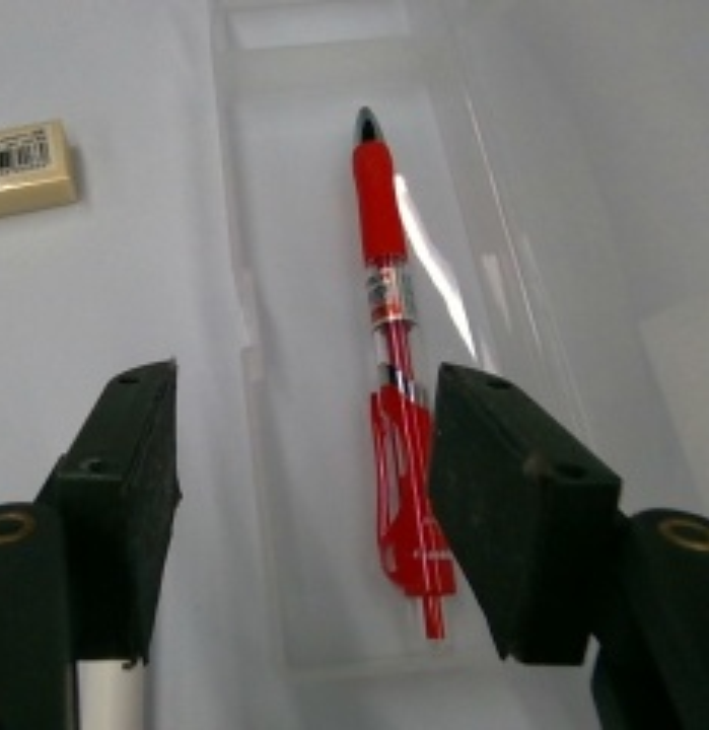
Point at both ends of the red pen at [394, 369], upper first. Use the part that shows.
[368, 107] and [420, 637]
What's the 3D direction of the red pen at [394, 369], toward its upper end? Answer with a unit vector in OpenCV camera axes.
x=-0.07, y=-0.94, z=0.34
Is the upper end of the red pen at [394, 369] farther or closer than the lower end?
farther
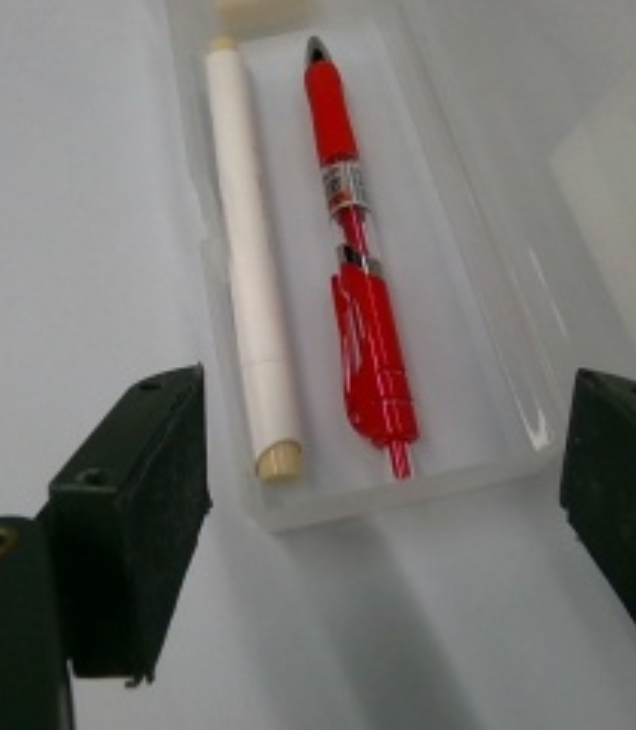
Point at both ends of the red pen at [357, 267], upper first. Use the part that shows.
[319, 36] and [392, 480]
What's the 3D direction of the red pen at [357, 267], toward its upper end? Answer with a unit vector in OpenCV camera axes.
x=-0.12, y=-0.91, z=0.40
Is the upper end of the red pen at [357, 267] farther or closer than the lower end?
farther
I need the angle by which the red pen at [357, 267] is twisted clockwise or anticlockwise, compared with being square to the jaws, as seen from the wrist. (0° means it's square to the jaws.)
anticlockwise by 9 degrees
